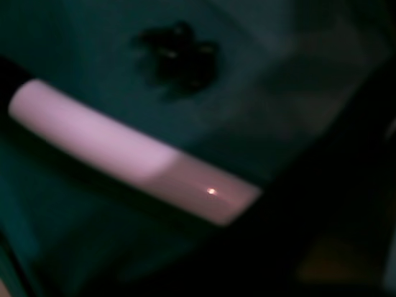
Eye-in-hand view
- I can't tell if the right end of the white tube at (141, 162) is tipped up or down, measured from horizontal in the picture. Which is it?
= down
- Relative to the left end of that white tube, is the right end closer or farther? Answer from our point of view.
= closer
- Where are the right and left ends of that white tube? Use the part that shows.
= (247, 212) and (10, 96)
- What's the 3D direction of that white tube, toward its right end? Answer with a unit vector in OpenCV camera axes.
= (0.83, 0.53, -0.16)
